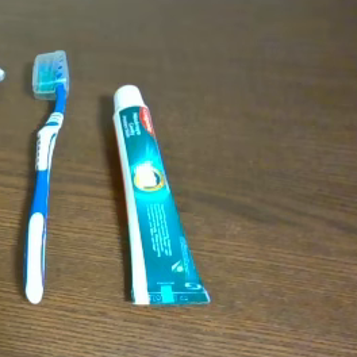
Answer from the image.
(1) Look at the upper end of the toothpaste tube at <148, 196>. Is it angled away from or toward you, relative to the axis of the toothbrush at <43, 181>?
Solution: toward me
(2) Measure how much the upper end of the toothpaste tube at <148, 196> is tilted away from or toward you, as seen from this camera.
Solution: away from me by 33 deg
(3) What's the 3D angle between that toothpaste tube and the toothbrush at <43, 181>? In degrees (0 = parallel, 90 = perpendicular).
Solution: 11 deg
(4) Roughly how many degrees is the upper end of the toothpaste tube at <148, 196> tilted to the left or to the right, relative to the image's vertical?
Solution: to the left by 13 deg
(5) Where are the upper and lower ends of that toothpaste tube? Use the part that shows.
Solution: <123, 86> and <173, 307>
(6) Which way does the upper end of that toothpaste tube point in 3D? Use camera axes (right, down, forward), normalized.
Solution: (-0.22, -0.81, 0.54)
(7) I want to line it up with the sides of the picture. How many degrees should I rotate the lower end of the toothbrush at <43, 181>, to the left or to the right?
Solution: turn it to the right by 6 deg
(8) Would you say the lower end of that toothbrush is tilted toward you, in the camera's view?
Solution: yes
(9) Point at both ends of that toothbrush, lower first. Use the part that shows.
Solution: <29, 303> and <57, 50>
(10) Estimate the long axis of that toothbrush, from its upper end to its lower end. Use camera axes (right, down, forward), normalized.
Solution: (0.10, 0.74, -0.67)
